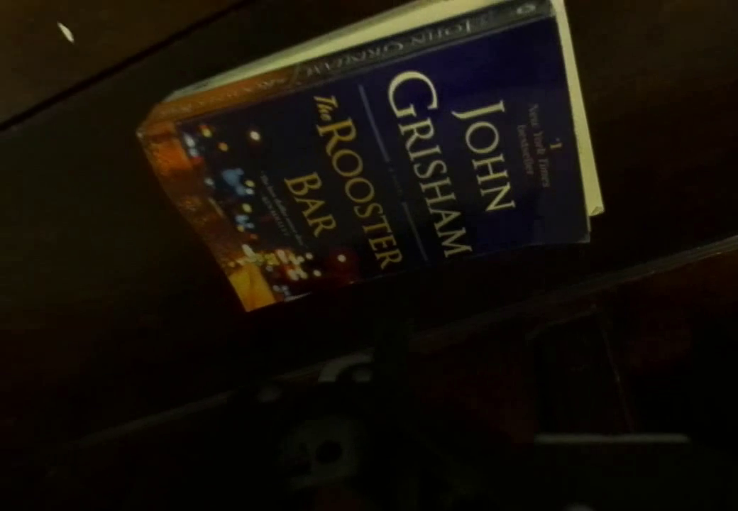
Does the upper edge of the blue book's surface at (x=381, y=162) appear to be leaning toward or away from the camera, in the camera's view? toward
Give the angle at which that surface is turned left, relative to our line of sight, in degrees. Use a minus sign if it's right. 6
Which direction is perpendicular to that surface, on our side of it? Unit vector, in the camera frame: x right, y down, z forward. [-0.10, 0.60, -0.80]
